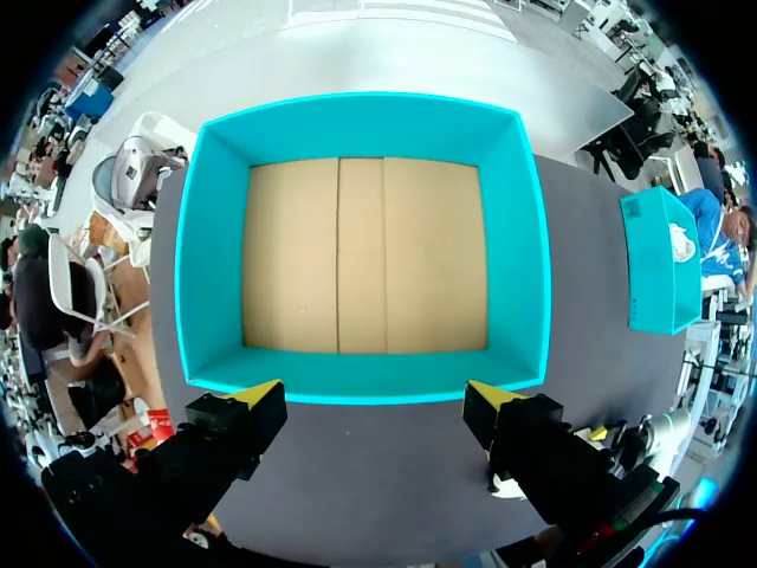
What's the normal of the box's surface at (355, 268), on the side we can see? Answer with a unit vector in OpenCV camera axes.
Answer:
x=0.02, y=-0.02, z=-1.00
